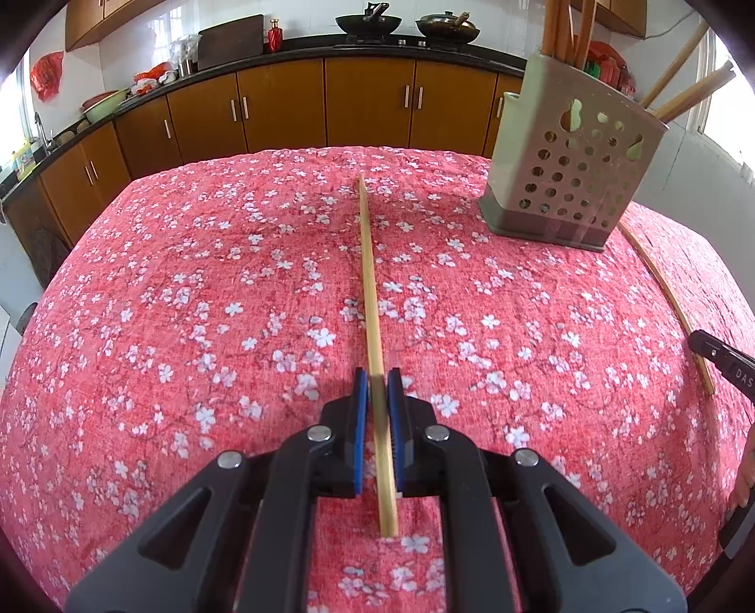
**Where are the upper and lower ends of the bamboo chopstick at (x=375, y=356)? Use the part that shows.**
(x=361, y=172) and (x=390, y=537)

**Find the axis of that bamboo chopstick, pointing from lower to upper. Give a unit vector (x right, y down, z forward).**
x=-0.07, y=-0.78, z=0.62

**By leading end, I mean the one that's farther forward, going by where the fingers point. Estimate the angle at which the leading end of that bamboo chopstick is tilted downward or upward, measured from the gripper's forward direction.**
36 deg up.

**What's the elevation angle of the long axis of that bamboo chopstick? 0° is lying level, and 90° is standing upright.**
0 deg.

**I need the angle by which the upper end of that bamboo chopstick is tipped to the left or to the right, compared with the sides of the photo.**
5 deg left.

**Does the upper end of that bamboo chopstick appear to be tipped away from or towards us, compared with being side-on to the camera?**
Away.

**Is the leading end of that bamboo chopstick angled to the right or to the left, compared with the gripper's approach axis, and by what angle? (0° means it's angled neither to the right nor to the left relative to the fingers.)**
5 deg left.

